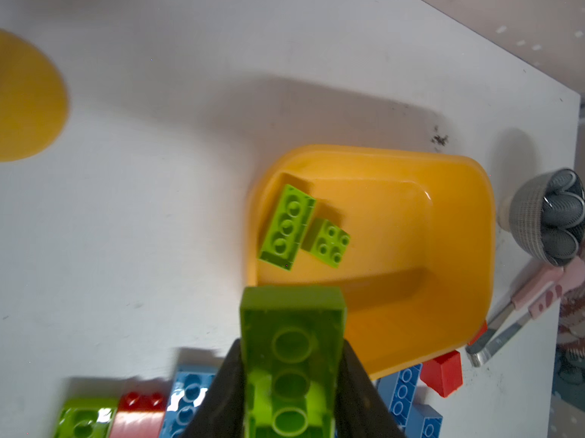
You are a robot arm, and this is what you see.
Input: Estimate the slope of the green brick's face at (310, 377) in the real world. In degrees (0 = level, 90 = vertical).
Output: 22°
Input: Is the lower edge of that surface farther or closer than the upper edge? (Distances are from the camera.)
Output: farther
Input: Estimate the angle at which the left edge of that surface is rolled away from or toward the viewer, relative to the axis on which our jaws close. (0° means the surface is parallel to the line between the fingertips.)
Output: toward by 1°
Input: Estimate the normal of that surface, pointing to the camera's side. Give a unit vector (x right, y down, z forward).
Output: (0.05, 0.20, -0.98)
